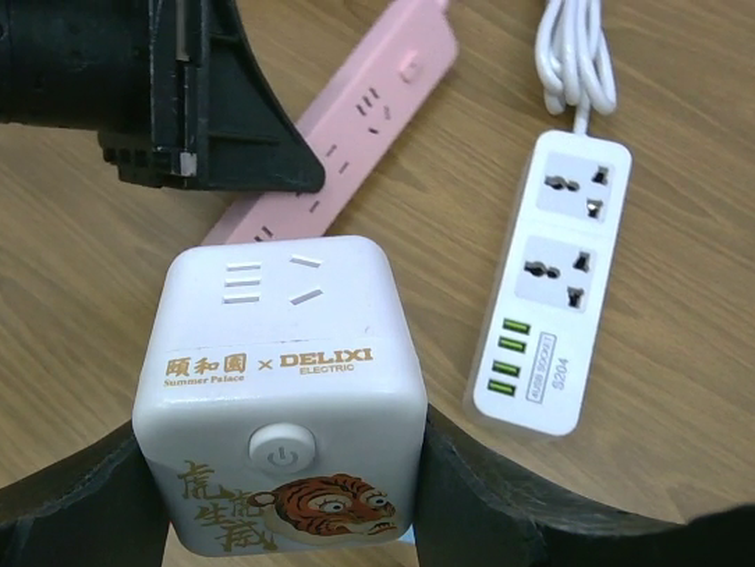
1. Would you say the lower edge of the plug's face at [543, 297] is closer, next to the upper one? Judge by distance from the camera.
yes
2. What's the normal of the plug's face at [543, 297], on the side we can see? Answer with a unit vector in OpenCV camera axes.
[0.01, -0.36, -0.93]
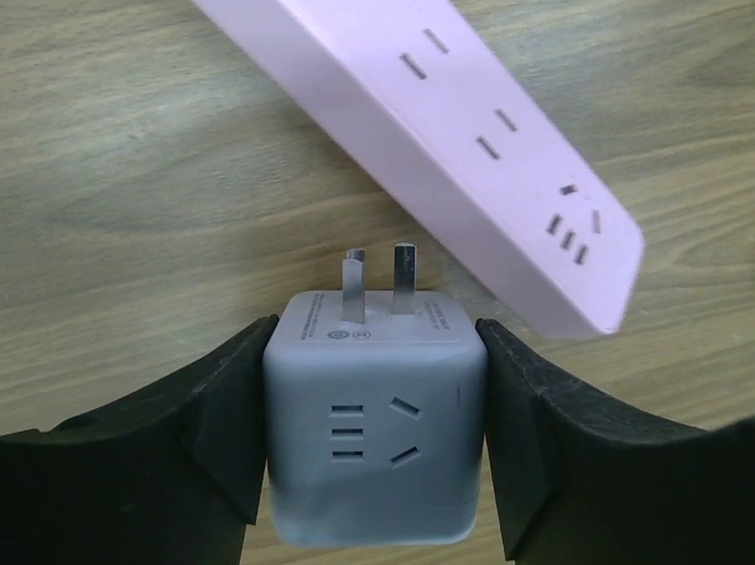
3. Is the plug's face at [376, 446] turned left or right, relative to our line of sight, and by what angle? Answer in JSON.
{"direction": "left", "degrees": 1}
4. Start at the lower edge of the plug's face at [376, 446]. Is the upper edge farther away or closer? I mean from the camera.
closer
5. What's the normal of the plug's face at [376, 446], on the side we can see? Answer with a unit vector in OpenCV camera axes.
[-0.01, 0.24, -0.97]
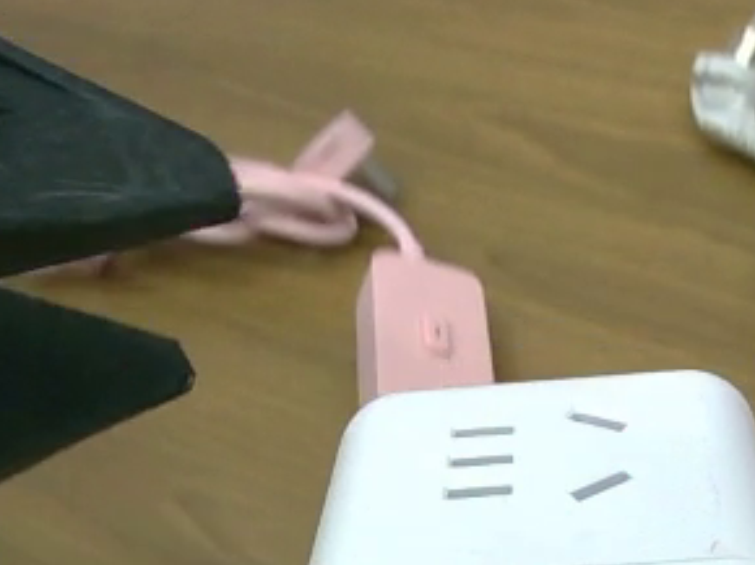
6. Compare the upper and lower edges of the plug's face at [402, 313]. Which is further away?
the upper edge
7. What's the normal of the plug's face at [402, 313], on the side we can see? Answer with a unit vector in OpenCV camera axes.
[0.24, -0.68, -0.70]
